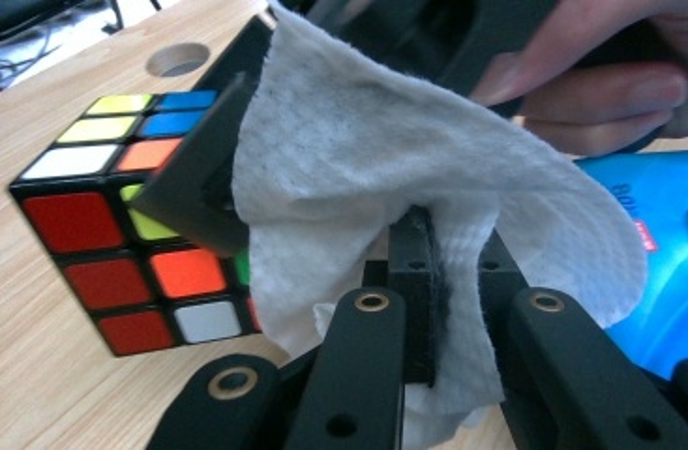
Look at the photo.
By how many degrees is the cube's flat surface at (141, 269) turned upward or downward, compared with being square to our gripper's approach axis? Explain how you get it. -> Normal (right, down, forward): x=0.15, y=0.58, z=-0.80
Fingers: x=0.12, y=-0.30, z=0.95
Result: 19 degrees downward.
